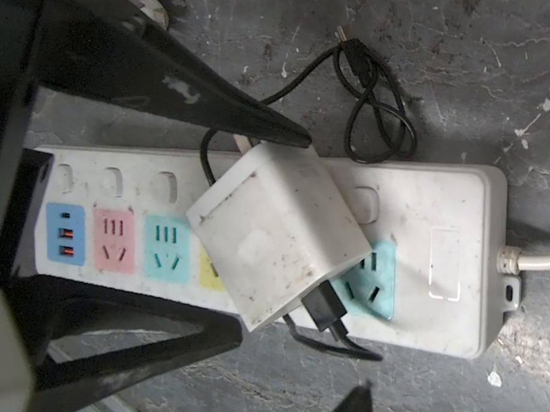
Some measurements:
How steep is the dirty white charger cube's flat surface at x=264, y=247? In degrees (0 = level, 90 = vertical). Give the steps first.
Normal (right, down, forward): [-0.71, 0.14, -0.69]
Up: [-0.72, 0.10, -0.68]
Result: 2°
